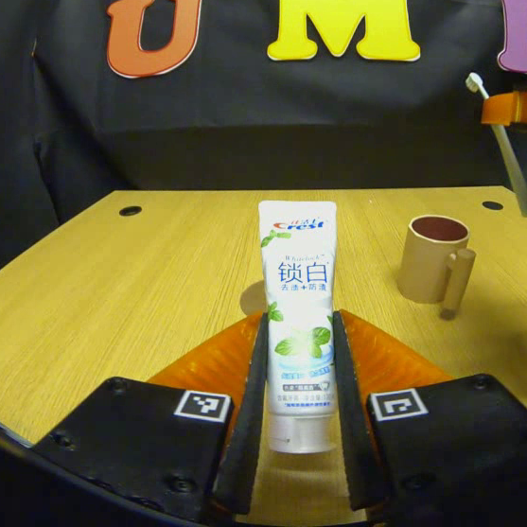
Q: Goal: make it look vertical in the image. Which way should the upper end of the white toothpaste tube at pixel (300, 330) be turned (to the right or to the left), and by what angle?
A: turn it to the right by 1 degree
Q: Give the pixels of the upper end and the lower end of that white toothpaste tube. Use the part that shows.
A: (298, 200) and (303, 454)
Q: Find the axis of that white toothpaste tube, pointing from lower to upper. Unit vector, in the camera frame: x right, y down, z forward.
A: x=0.02, y=-0.98, z=0.18
